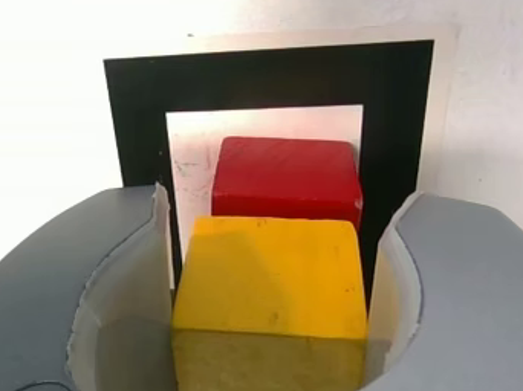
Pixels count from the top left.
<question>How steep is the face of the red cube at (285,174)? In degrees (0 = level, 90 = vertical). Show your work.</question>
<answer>Normal (right, down, forward): x=0.04, y=-0.86, z=-0.50
Up: x=-0.04, y=0.46, z=-0.88
Result: 88 degrees.</answer>
